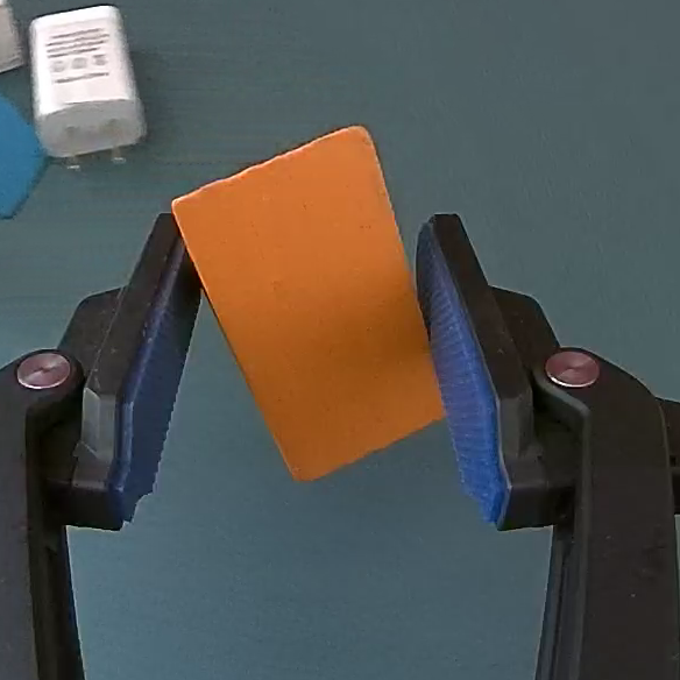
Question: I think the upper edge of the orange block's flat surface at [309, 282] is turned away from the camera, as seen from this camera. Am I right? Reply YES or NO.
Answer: NO

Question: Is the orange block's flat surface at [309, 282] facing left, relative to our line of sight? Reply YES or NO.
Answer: NO

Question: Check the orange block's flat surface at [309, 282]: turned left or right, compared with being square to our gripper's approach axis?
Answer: right

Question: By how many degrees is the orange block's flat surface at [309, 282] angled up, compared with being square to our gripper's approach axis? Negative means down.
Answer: 11

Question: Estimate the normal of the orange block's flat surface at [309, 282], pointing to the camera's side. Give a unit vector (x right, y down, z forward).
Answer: [0.30, 0.44, -0.85]

